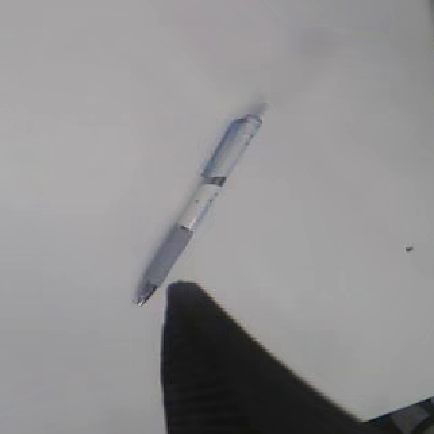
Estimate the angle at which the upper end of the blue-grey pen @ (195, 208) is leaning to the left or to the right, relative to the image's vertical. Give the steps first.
Ends: upper (253, 111); lower (139, 305)
Result: Right by 30°
